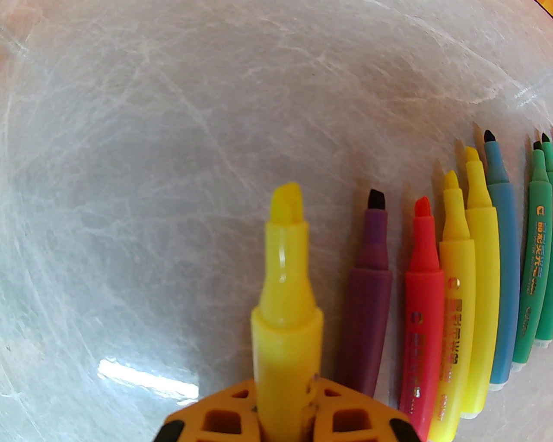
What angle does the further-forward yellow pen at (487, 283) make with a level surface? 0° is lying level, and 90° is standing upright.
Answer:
4°
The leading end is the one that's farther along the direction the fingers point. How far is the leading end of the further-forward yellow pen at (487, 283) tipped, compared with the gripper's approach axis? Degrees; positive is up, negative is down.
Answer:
59
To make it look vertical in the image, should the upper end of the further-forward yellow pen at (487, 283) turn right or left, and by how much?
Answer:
turn it right by 1°
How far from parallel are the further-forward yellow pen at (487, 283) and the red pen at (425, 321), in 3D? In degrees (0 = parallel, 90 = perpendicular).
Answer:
3°
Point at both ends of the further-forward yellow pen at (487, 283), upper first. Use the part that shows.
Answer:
(468, 147) and (472, 418)
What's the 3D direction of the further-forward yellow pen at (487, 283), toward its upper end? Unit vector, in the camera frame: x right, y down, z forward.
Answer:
x=-0.09, y=-0.99, z=0.12
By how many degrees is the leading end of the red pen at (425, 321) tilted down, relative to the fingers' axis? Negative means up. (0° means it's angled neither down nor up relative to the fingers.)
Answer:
-61
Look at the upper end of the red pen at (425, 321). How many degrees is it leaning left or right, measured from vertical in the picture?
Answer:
right by 3°
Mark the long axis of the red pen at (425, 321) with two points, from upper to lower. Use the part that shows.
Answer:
(420, 197) and (409, 441)
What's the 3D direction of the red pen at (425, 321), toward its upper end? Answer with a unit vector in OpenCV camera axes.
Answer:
x=-0.06, y=-0.99, z=0.08
